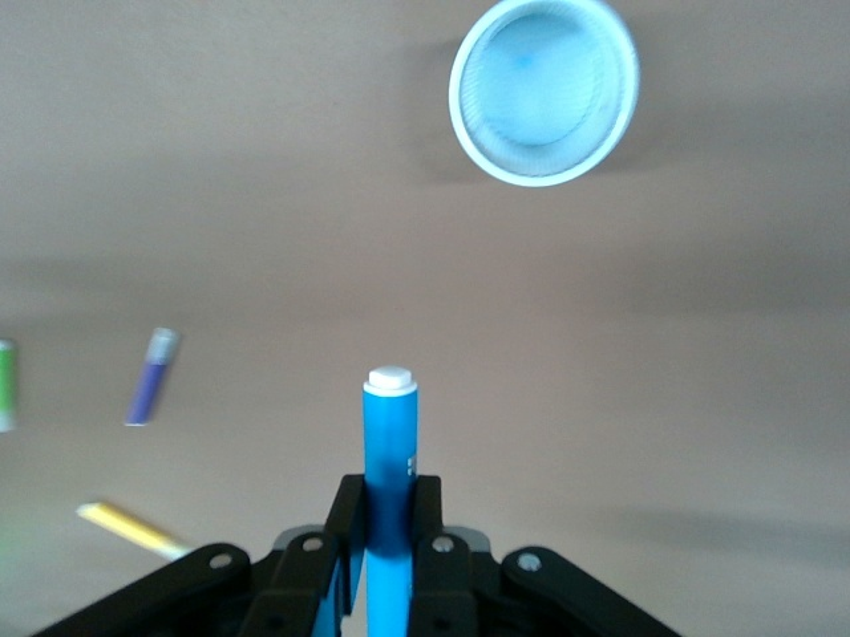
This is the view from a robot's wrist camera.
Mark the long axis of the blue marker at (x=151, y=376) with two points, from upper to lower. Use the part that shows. (x=167, y=328) and (x=136, y=426)
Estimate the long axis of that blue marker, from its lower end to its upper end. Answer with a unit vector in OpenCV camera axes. x=0.47, y=-0.75, z=-0.47
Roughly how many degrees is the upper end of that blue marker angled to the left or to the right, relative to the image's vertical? To the right by 18 degrees
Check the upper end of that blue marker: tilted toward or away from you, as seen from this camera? Toward me
